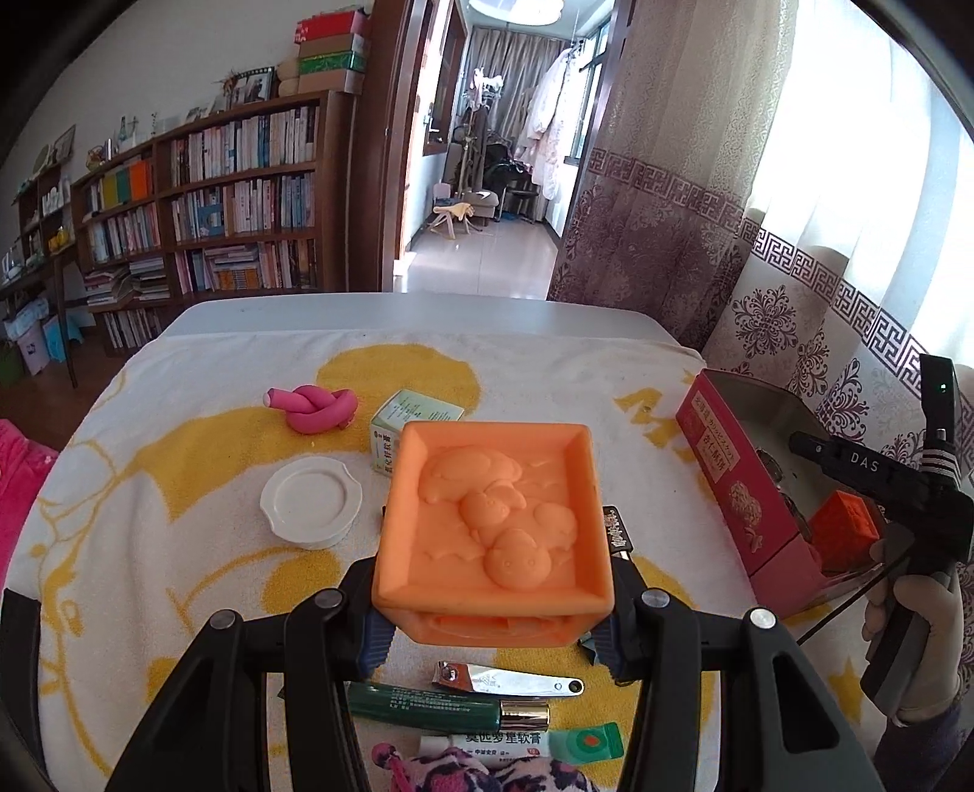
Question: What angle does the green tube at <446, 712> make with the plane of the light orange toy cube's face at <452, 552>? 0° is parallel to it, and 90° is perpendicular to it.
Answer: 7°

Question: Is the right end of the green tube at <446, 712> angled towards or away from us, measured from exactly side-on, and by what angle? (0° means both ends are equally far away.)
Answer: Away from us by 2°

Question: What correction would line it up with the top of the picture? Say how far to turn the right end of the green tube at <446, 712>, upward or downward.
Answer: Turn it upward by 6°

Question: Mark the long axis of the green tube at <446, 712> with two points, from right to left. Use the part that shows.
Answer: <548, 717> and <344, 694>

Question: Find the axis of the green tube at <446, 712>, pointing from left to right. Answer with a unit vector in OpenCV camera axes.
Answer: [0.99, 0.15, 0.04]

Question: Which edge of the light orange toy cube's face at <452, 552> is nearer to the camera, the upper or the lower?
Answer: The lower edge

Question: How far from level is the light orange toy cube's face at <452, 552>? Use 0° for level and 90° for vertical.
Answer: 10°

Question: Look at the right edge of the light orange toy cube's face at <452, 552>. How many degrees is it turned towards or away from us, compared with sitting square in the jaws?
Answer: 0°

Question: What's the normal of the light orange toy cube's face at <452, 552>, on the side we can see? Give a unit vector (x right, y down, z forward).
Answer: [0.01, -0.73, -0.69]

